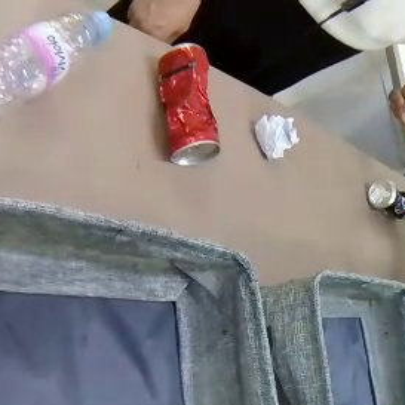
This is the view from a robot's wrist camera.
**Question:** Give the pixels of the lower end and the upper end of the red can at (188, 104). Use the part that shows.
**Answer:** (198, 163) and (178, 44)

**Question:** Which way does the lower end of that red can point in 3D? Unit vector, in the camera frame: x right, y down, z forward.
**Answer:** x=0.21, y=0.95, z=-0.24

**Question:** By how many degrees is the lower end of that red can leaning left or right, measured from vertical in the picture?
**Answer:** 9° right.

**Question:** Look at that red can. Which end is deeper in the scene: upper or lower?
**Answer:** Upper.

